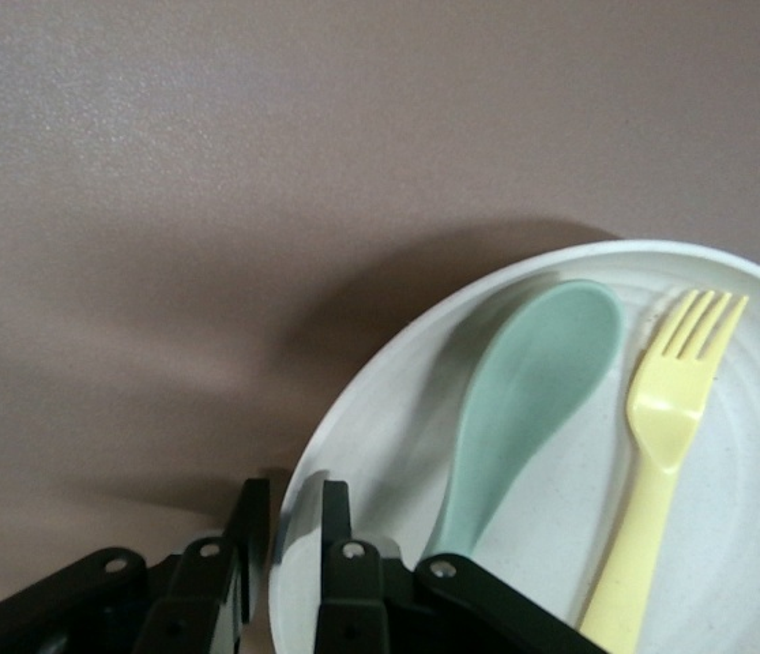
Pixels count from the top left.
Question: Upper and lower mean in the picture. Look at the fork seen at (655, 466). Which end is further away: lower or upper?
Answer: Lower.

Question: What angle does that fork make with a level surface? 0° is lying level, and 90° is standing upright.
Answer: 1 deg.

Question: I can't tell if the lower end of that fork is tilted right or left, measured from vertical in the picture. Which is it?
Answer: Left.

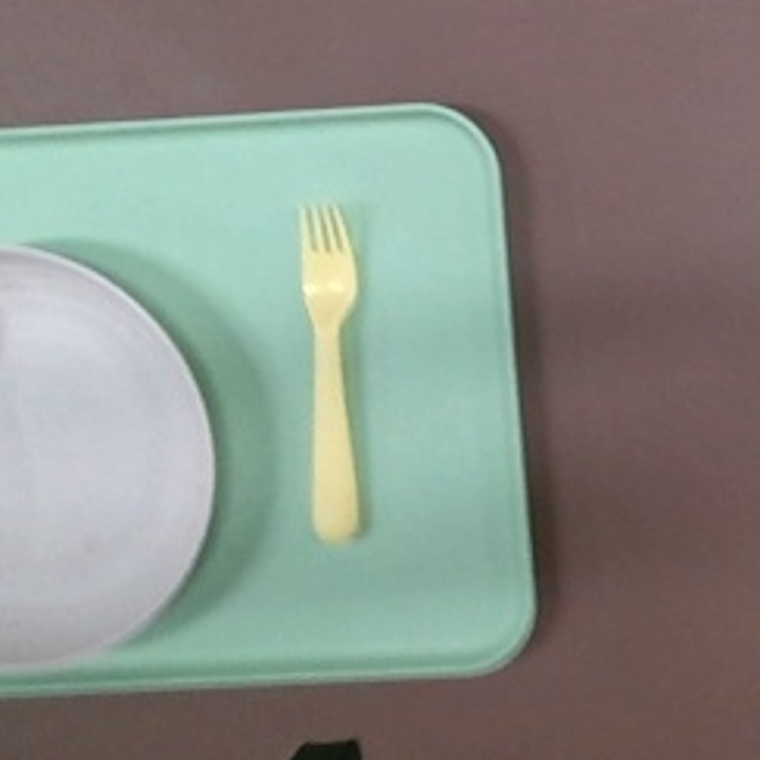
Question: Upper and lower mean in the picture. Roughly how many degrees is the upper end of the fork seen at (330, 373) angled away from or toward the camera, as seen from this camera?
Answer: 8 deg toward.

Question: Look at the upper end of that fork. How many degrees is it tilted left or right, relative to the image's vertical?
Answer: 2 deg left.

